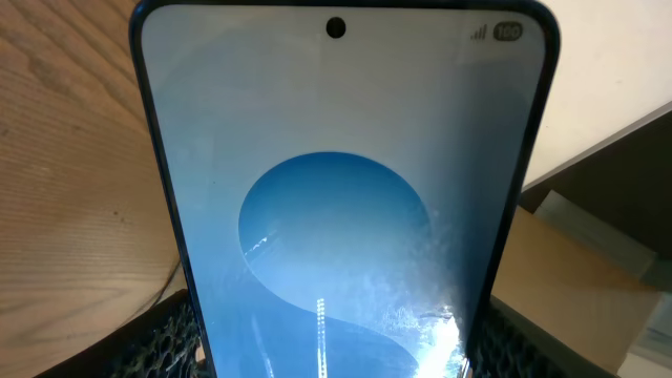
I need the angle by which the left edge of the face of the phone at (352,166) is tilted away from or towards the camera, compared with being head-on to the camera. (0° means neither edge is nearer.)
away by 1°

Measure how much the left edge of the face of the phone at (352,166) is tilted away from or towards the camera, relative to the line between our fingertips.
away by 3°

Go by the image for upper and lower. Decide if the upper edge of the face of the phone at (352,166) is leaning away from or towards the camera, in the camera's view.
towards

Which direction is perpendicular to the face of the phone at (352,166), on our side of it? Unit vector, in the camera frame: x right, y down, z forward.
x=-0.06, y=0.40, z=-0.91

